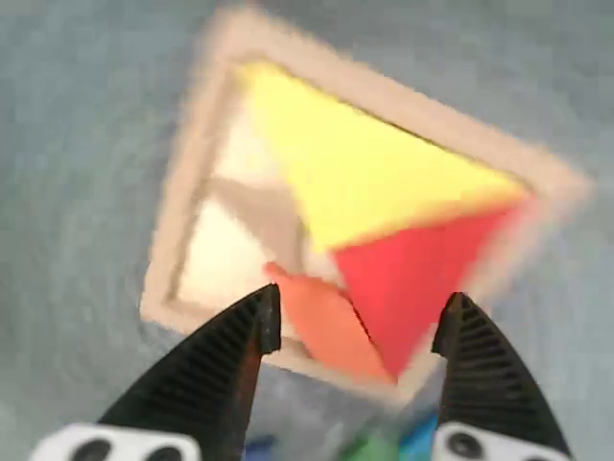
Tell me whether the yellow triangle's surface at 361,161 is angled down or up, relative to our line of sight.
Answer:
Down
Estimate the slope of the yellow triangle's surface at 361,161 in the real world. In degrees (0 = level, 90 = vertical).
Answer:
4°
